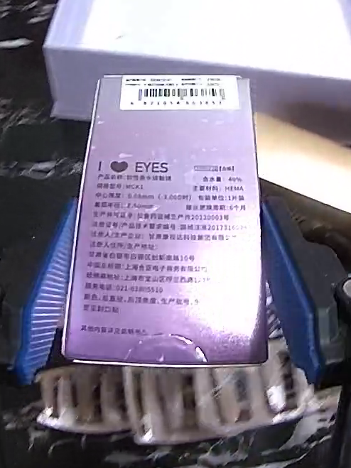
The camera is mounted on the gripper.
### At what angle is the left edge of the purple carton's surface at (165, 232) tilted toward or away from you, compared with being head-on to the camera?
0°

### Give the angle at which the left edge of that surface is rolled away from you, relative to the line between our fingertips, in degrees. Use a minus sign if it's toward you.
1

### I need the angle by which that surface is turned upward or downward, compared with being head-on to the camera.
upward by 20°

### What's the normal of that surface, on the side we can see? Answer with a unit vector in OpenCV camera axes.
x=0.01, y=-0.33, z=-0.94

